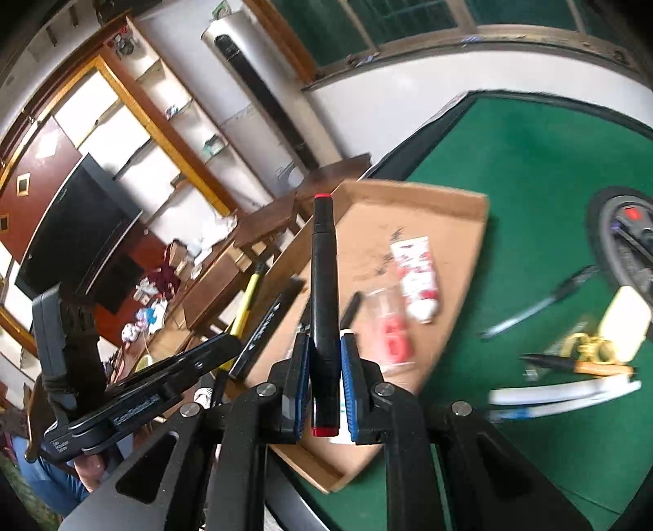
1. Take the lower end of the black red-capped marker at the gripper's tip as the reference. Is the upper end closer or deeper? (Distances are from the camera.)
deeper
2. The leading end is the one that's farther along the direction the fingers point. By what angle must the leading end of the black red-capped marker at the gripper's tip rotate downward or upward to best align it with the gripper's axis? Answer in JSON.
{"turn": "down", "degrees": 48}
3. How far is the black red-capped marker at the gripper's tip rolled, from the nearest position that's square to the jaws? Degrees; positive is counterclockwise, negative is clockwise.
1
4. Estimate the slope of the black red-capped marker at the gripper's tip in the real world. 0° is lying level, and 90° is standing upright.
12 deg
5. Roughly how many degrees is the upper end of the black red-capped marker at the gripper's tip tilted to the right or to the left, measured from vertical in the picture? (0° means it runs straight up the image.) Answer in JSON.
{"direction": "left", "degrees": 1}
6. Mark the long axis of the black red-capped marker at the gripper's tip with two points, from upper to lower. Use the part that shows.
(323,194) and (326,437)
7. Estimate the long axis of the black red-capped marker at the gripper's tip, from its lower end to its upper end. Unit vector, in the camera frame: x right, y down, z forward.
[-0.01, -0.87, 0.48]
